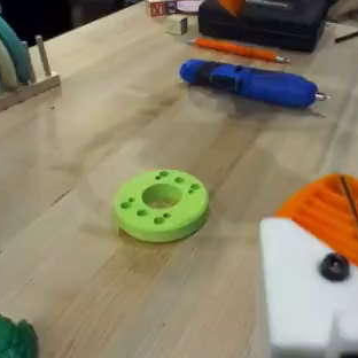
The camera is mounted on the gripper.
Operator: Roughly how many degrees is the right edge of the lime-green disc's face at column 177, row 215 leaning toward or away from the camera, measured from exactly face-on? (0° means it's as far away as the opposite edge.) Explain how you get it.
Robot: Normal (right, down, forward): [-0.03, -0.78, -0.62]
Result: 3 deg toward the camera.
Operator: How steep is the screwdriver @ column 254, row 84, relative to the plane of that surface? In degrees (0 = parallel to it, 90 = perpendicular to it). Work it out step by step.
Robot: Ends: left column 180, row 67; right column 327, row 100
Axis, right to left (right, down, forward): [-0.86, -0.28, 0.43]
Other normal: [-0.03, -0.78, -0.62]
Result: 1 deg.
